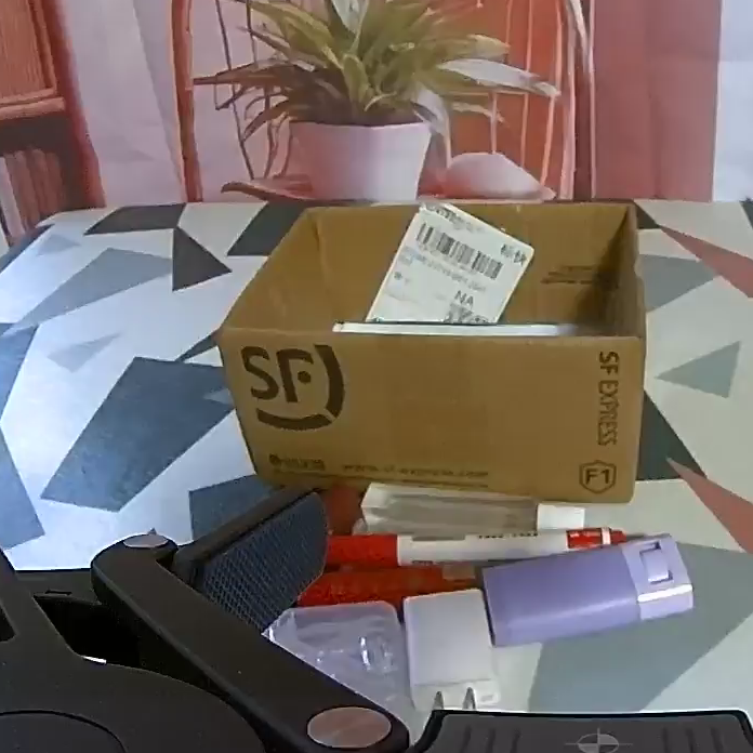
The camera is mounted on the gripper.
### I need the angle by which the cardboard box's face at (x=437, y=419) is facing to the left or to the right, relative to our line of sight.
13° to the left

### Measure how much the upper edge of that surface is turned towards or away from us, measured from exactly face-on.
39° towards us

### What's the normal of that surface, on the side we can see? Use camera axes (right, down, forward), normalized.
[-0.25, 0.57, -0.78]

